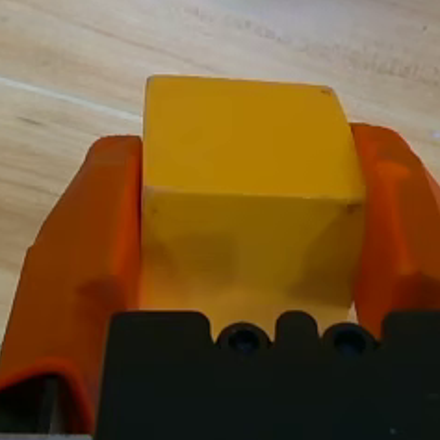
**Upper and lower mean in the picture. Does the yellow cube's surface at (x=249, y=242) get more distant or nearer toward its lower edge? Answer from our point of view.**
more distant

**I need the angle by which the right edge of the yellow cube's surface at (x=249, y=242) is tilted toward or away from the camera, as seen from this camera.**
away from the camera by 5 degrees

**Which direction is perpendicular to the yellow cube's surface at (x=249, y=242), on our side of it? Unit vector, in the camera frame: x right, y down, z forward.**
(0.04, 0.62, -0.78)

